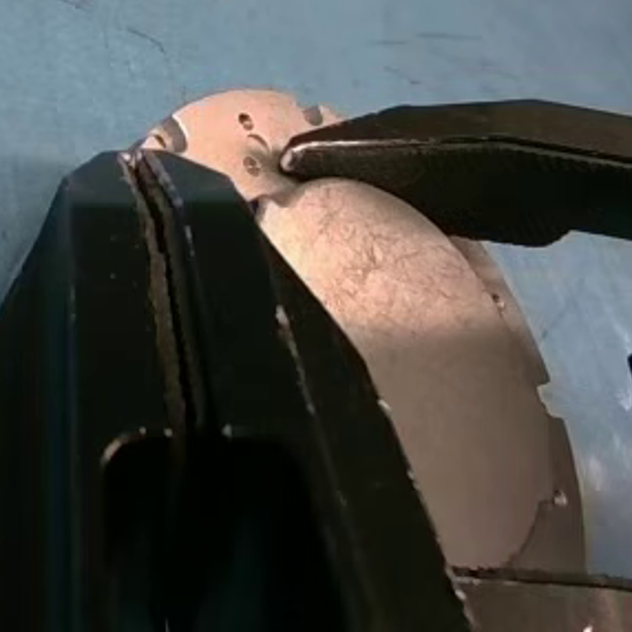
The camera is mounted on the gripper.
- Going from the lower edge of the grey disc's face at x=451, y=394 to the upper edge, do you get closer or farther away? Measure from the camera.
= farther away
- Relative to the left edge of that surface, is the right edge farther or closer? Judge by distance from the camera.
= farther
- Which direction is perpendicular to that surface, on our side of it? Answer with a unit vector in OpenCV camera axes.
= [0.64, -0.27, -0.72]
